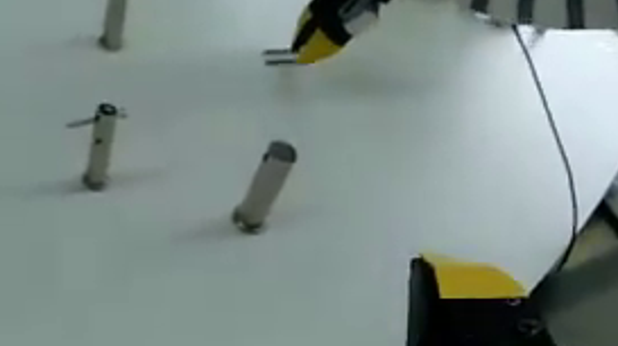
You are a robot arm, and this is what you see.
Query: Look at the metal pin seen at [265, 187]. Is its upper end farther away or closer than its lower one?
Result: closer
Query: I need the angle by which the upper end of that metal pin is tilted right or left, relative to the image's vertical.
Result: 27° right
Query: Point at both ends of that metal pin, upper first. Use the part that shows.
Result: [287, 143] and [242, 230]
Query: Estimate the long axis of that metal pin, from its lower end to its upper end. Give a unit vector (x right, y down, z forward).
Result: x=0.39, y=-0.71, z=-0.59
